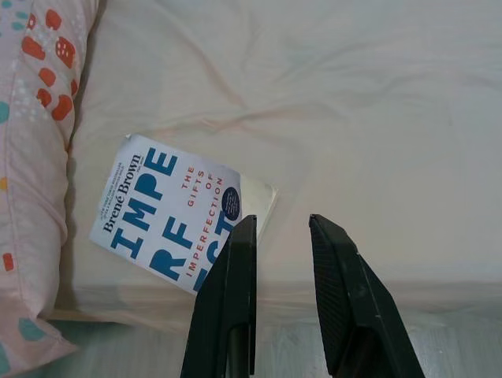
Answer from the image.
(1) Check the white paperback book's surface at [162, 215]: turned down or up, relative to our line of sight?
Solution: Up.
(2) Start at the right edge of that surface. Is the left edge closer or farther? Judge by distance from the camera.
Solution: Farther.
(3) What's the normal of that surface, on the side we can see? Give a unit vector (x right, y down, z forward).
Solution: [-0.29, -0.21, -0.93]
